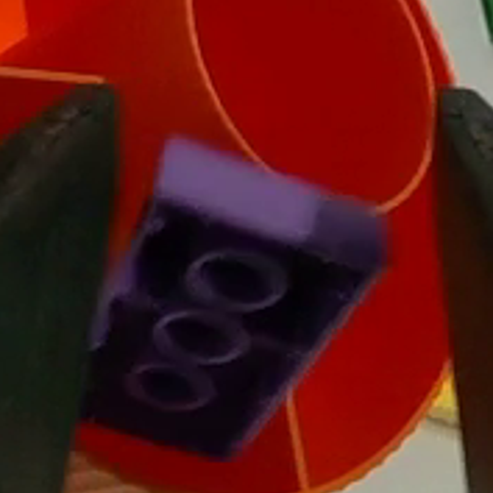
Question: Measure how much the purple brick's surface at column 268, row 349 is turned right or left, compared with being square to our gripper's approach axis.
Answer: Left by 4 deg.

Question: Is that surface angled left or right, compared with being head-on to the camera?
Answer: Left.

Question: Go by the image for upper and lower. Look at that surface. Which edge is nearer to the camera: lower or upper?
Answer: Upper.

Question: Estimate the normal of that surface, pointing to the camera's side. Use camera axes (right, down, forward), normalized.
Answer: (-0.13, 0.76, -0.64)

